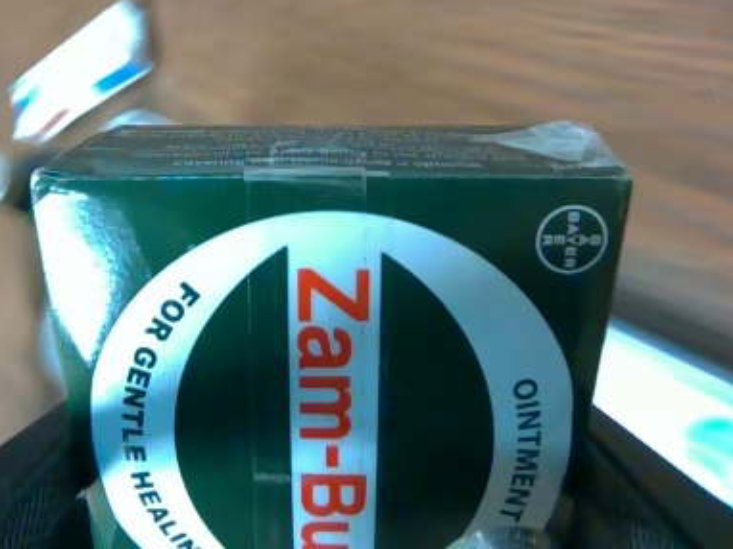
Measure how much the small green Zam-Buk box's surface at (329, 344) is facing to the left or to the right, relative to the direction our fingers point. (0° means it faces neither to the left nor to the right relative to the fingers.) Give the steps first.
Normal (right, down, forward): [0.04, 0.39, -0.92]
Fingers: [-0.04, -0.52, 0.85]
Result: 0 degrees
